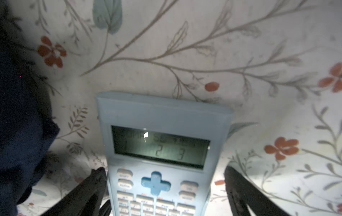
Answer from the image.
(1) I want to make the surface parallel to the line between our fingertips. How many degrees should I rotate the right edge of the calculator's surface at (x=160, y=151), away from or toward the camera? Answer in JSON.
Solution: {"turn": "away", "degrees": 8}
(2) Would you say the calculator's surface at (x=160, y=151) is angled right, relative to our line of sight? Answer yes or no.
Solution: no
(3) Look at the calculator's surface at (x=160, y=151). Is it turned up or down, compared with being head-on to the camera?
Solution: down
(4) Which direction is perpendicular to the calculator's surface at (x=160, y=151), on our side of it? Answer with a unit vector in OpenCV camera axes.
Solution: x=-0.10, y=0.38, z=-0.92
